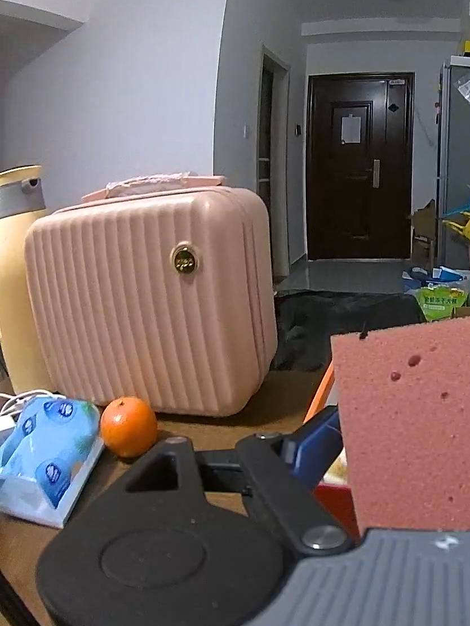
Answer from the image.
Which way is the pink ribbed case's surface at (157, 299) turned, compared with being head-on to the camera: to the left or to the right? To the left
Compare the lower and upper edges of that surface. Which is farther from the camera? The lower edge
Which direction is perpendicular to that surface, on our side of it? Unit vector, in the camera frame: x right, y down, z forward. x=-0.34, y=0.32, z=-0.89
